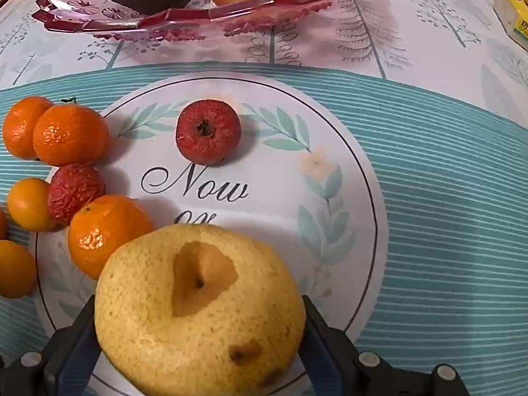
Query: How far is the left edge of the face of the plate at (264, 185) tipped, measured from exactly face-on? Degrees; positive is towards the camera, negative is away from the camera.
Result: 0
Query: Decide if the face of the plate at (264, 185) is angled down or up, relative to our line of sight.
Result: Up.
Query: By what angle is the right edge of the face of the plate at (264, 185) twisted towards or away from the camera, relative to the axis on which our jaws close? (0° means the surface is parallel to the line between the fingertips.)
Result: 12° towards the camera.
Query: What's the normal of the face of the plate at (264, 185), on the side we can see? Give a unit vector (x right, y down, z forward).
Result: x=0.01, y=-0.41, z=-0.91
